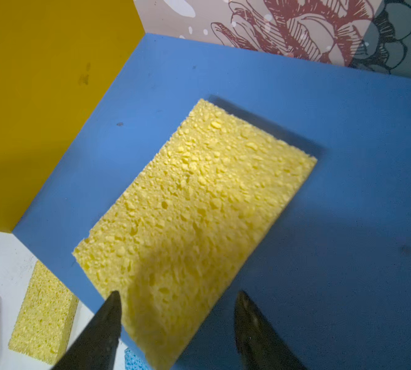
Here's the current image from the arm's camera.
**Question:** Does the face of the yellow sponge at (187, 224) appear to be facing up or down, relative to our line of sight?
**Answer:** Up

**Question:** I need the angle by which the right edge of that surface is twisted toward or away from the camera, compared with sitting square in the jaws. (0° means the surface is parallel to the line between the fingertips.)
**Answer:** Toward the camera by 15 degrees

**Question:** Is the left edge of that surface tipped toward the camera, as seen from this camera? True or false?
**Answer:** False

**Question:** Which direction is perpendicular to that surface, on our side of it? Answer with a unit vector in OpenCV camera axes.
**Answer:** [-0.13, -0.34, -0.93]

